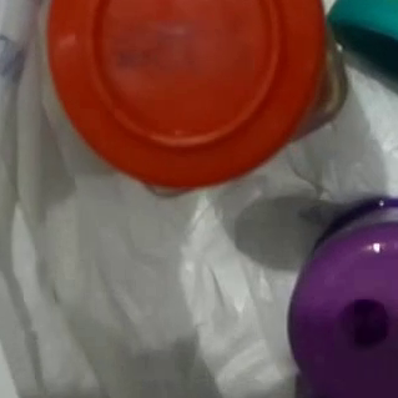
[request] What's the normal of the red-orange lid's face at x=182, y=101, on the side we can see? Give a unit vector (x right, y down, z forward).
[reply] [-0.12, 0.10, -0.99]
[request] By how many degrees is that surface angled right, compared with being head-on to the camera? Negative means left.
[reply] -8
